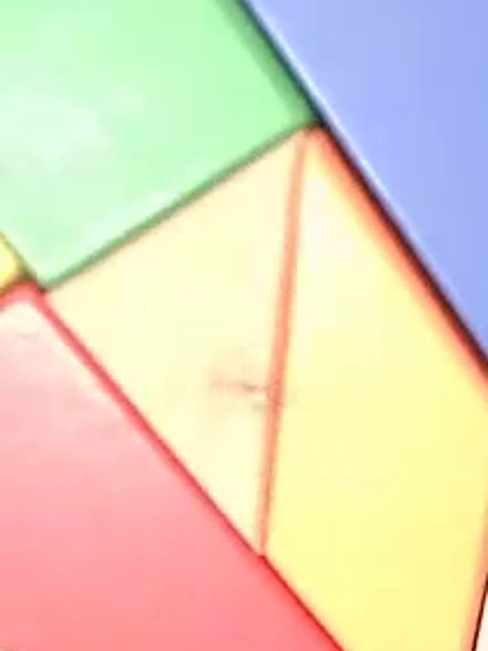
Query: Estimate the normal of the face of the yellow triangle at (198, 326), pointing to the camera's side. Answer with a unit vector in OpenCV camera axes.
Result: (-0.43, 0.26, -0.87)
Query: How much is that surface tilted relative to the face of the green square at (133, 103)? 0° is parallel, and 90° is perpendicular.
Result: 0°
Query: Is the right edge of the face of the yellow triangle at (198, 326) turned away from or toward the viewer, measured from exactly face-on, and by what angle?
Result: toward the viewer by 28°
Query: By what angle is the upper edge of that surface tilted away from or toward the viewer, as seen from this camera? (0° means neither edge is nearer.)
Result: toward the viewer by 17°
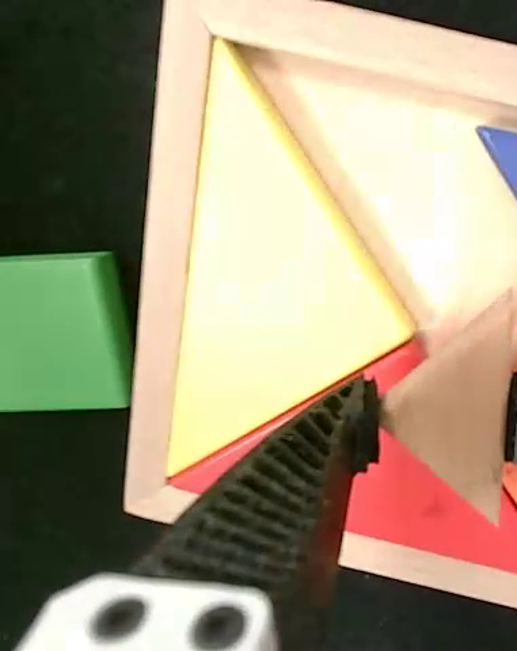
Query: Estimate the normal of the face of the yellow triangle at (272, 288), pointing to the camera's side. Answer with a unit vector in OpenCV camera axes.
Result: (-0.29, 0.28, -0.91)
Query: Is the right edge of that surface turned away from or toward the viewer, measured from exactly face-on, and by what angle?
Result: toward the viewer by 16°
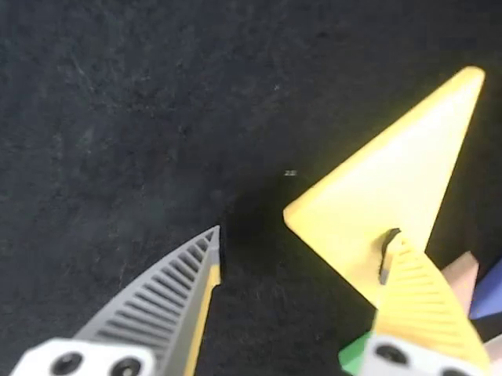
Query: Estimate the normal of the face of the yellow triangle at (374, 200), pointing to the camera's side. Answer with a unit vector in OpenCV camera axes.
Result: (0.09, 0.47, -0.88)
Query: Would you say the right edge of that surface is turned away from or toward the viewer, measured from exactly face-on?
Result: away from the viewer
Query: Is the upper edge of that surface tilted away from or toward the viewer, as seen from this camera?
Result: toward the viewer
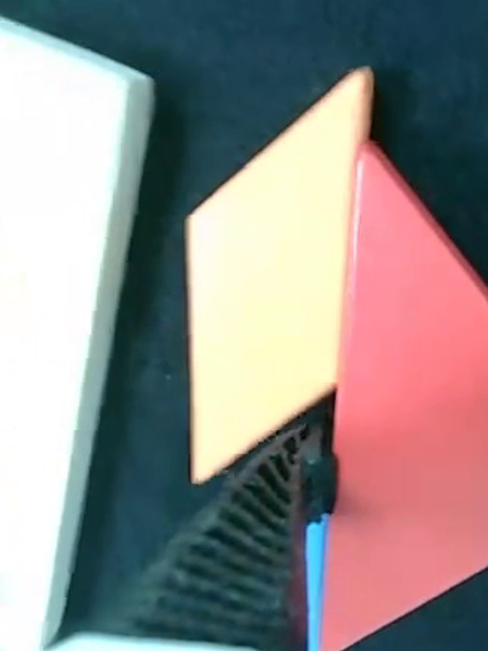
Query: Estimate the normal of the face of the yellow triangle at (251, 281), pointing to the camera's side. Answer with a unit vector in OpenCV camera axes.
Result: (-0.45, 0.32, -0.83)
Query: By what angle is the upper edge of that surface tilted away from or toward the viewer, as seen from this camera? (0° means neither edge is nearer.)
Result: toward the viewer by 17°
